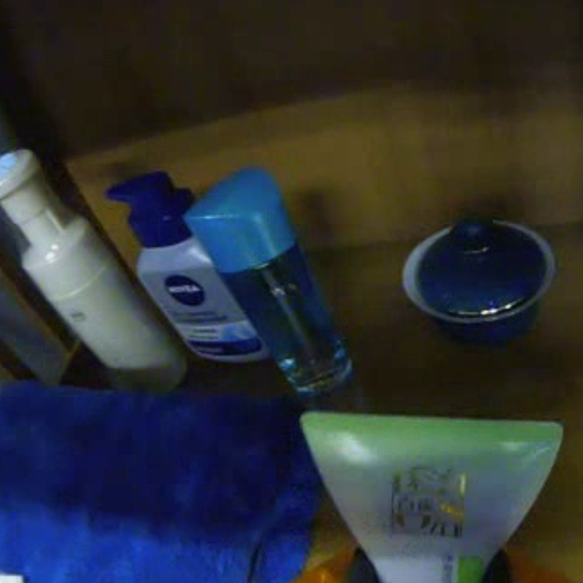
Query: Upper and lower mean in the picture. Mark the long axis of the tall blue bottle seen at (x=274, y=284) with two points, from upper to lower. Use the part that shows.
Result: (x=221, y=177) and (x=331, y=391)
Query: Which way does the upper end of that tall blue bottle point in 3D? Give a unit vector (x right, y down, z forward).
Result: (-0.31, -0.72, -0.62)
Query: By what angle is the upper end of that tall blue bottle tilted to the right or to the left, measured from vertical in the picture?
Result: 27 deg to the left
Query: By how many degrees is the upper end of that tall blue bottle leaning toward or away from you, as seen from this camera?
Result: 40 deg toward me
